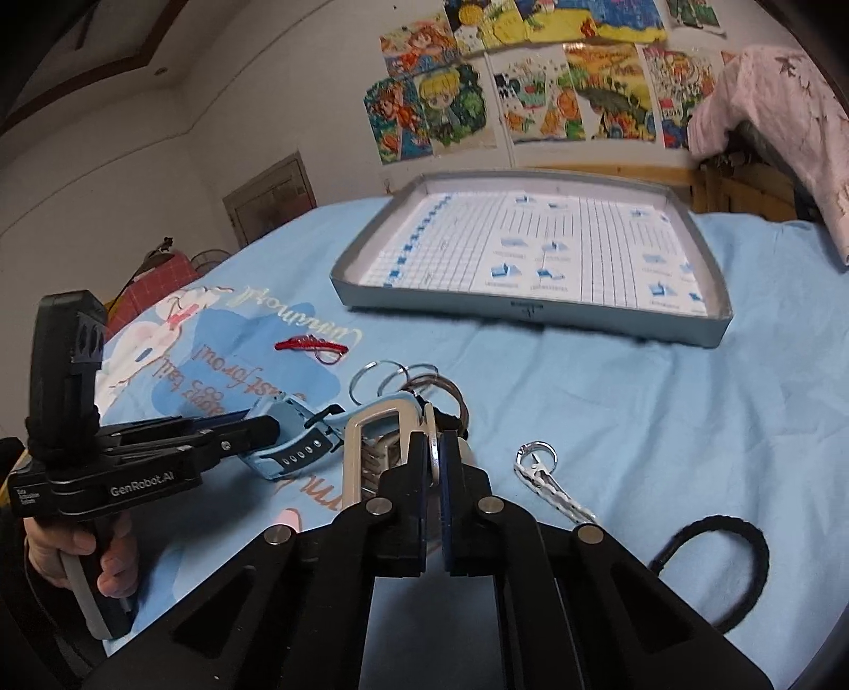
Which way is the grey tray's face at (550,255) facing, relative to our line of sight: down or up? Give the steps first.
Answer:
Normal (right, down, forward): (-0.26, -0.62, -0.74)
Result: up
